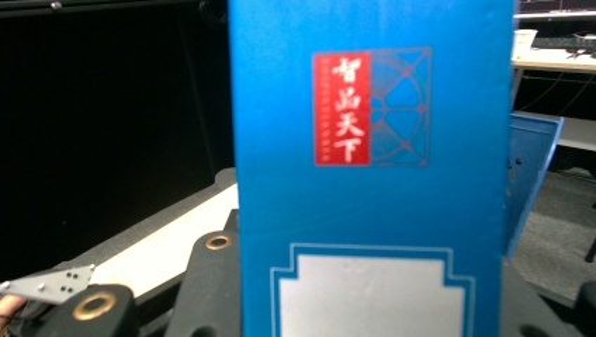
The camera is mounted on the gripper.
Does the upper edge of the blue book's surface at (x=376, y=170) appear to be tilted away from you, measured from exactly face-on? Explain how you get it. Normal (right, down, forward): [-0.15, 0.15, -0.98]
Result: No
